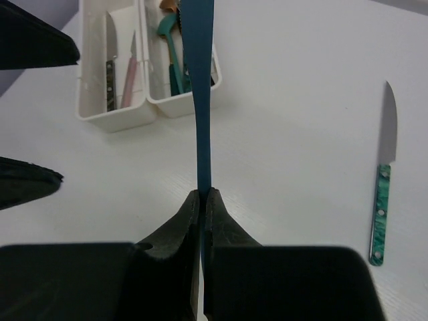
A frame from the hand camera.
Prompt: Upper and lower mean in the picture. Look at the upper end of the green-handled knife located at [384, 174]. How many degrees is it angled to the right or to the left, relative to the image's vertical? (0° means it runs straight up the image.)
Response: 5° right

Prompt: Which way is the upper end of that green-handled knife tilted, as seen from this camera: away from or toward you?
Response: Away

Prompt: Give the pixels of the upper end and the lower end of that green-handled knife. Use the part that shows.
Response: [392, 81] and [375, 265]

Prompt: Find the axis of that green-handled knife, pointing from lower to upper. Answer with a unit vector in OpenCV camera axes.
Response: [0.29, -0.90, 0.33]

